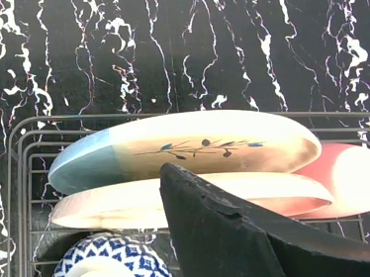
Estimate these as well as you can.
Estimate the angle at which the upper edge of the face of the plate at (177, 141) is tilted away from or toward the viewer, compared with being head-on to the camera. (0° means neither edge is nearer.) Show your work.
Normal (right, down, forward): (0.19, 0.90, -0.39)
Result: 67 deg toward the viewer.

